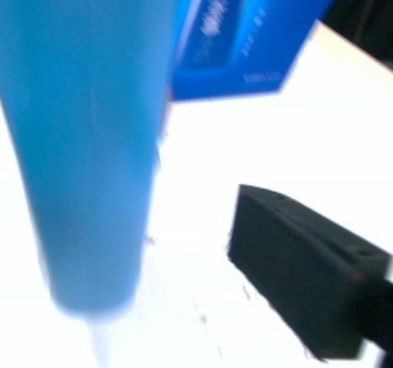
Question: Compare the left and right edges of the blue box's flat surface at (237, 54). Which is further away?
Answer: Right.

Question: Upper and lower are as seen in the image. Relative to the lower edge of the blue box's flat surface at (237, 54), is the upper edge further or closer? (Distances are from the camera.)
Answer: Closer.

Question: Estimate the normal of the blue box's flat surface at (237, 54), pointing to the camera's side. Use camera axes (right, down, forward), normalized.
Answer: (0.32, 0.76, -0.56)

